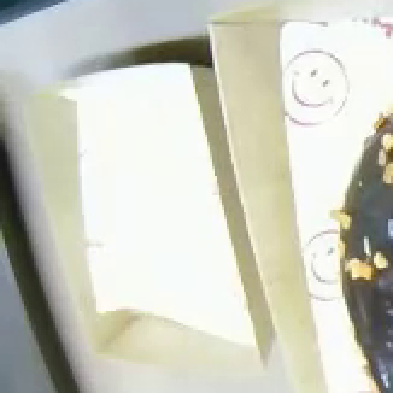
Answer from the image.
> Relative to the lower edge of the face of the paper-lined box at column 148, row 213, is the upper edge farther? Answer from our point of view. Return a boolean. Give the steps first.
Normal (right, down, forward): [-0.65, 0.32, -0.68]
Result: False
